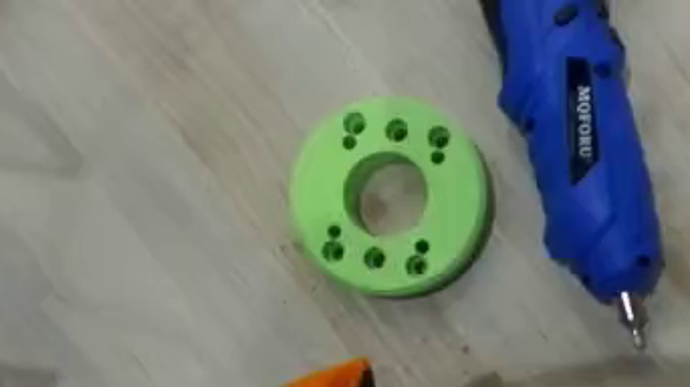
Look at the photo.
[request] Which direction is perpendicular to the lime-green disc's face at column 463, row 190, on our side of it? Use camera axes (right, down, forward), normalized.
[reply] (-0.30, -0.20, -0.93)
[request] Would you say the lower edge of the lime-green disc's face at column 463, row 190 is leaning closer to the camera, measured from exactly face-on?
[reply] Yep.
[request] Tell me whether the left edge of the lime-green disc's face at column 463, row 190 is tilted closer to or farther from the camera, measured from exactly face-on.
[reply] Farther.
